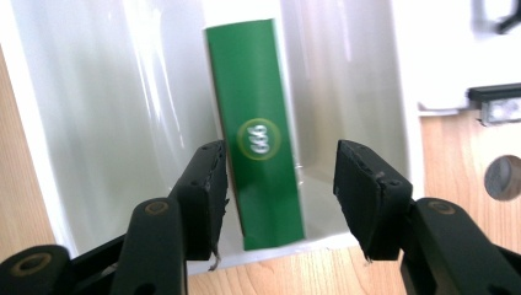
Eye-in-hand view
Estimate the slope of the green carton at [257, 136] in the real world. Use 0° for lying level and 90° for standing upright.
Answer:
2 degrees
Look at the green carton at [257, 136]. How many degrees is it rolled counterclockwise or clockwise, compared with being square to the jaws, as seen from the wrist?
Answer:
11 degrees CCW
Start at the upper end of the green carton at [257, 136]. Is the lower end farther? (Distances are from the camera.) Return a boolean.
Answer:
true
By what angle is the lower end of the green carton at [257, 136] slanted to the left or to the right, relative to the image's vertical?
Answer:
10 degrees right
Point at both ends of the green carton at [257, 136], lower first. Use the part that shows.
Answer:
[278, 245] and [237, 23]
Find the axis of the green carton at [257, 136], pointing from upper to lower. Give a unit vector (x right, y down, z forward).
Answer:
x=0.18, y=0.97, z=0.17
